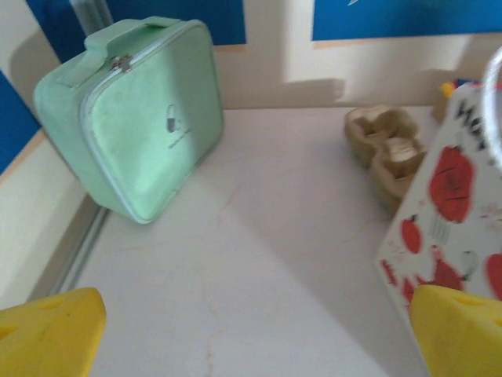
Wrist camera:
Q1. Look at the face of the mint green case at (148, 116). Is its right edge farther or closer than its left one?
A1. Farther

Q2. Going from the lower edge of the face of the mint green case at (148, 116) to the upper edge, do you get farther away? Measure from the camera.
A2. No

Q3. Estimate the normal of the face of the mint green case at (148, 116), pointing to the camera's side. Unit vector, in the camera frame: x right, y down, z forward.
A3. [0.89, 0.30, -0.34]

